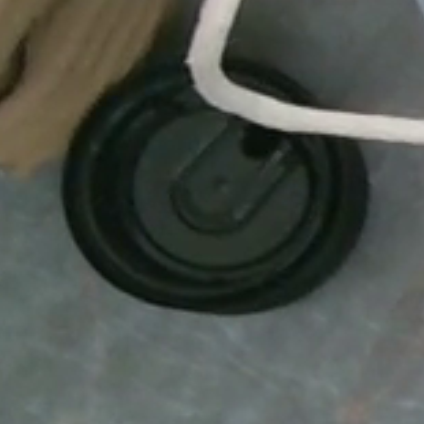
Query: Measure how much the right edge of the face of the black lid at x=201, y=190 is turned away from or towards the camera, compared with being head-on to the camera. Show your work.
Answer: Normal (right, down, forward): (-0.26, 0.03, -0.96)
Result: towards by 16 degrees
